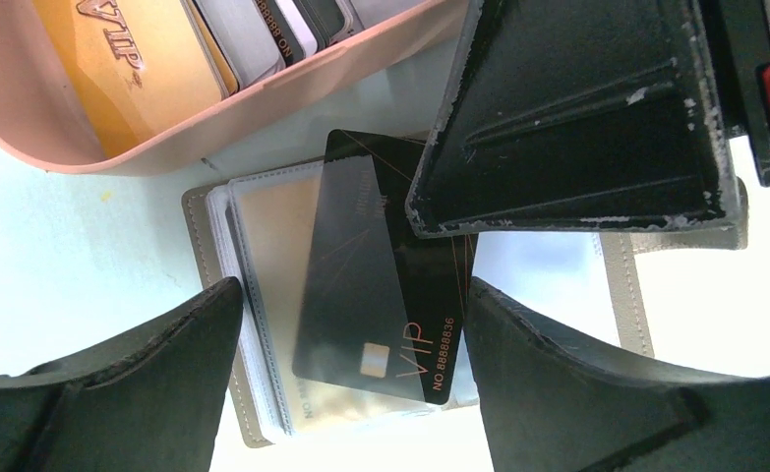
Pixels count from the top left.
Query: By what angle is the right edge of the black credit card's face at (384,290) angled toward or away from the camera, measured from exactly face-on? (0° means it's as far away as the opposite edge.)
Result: 0°
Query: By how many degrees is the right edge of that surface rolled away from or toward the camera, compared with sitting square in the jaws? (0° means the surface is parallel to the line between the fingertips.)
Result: 3° toward
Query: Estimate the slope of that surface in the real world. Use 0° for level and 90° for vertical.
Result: 3°
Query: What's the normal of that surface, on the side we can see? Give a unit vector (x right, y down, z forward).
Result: [0.01, 0.04, -1.00]
